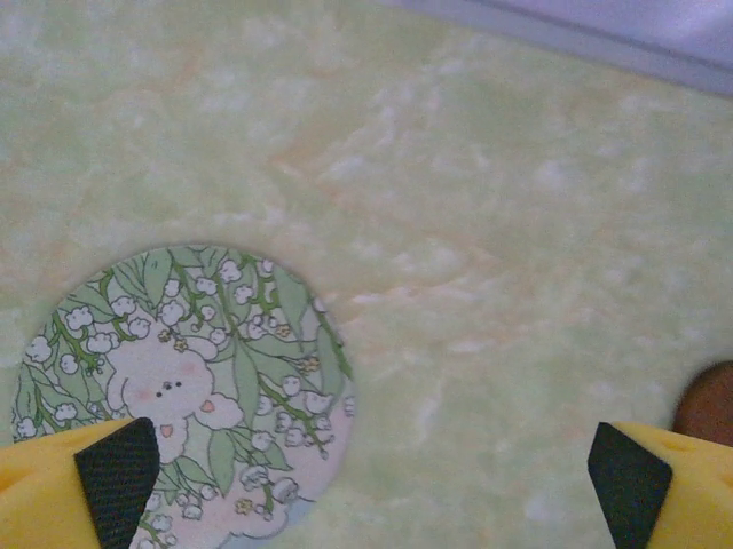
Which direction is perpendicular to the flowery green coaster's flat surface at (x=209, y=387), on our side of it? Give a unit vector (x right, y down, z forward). (0.19, -0.04, -0.98)
